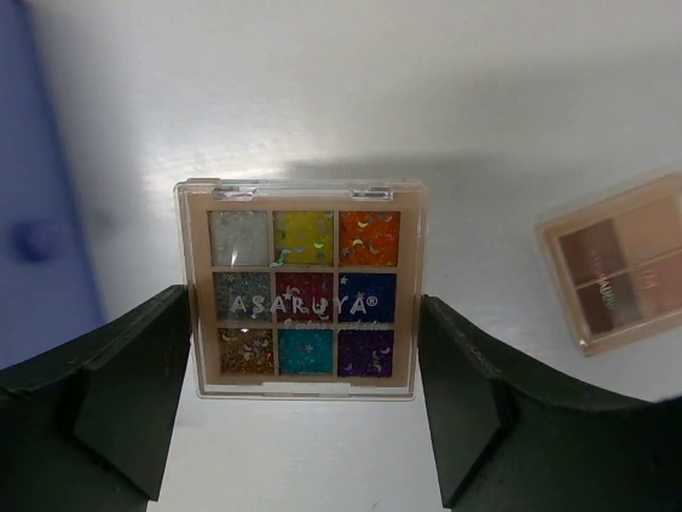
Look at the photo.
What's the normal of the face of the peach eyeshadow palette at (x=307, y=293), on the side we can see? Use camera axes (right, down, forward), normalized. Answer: [0.00, 0.31, -0.95]
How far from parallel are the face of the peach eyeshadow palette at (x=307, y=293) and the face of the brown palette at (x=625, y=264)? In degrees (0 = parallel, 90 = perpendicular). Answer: 8 deg.
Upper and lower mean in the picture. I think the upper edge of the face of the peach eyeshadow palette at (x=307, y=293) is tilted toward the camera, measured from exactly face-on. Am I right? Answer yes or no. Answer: Yes.
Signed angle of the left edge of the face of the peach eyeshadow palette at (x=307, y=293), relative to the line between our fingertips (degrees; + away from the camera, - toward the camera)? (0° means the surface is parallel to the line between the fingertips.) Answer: 1
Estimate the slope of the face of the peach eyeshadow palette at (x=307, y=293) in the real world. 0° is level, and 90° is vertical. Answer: 7 deg.
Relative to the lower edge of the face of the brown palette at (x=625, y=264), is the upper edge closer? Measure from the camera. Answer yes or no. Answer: Yes.
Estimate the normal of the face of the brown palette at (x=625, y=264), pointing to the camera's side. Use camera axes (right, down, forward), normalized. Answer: [-0.04, 0.18, -0.98]
